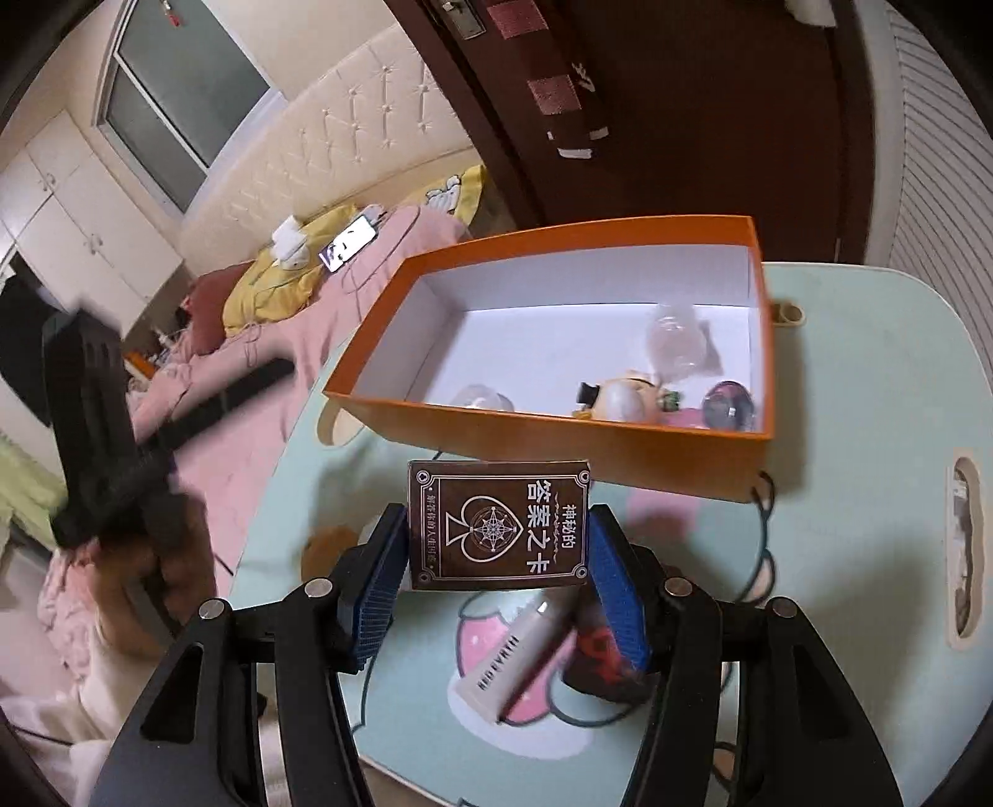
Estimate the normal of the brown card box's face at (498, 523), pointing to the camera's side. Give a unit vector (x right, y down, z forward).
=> x=0.04, y=-0.20, z=-0.98
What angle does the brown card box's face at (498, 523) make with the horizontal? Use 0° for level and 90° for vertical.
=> 36 degrees
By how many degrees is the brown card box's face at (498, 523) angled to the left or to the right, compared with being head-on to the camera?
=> to the right by 3 degrees
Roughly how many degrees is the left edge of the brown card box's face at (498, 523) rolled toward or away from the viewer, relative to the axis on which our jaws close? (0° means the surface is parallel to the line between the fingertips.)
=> toward the viewer by 2 degrees
